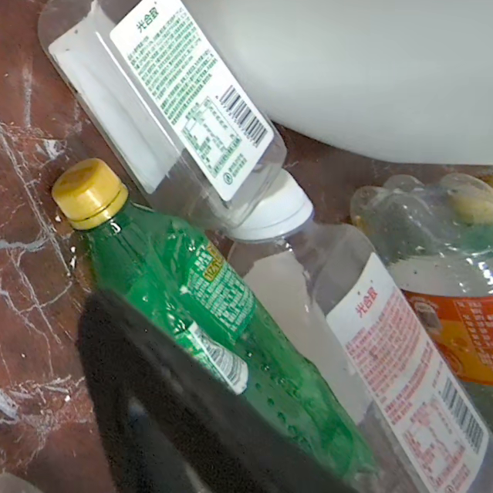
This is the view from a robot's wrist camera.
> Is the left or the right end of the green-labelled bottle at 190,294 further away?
right
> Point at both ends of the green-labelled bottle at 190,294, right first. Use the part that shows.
377,471 and 63,174
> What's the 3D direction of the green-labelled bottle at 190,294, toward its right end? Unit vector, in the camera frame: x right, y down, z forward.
[0.60, 0.61, 0.52]
